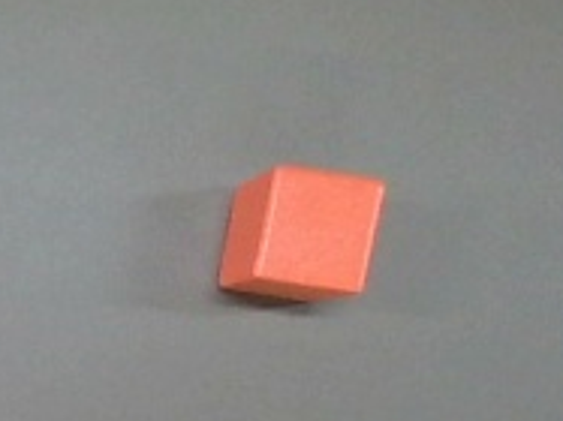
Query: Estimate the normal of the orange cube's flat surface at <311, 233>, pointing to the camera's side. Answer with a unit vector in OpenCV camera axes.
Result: (0.40, -0.08, -0.91)
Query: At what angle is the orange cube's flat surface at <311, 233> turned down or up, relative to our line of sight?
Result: up by 4 degrees
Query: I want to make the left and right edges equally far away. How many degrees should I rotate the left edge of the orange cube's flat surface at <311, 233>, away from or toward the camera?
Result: turn it away from the camera by 25 degrees
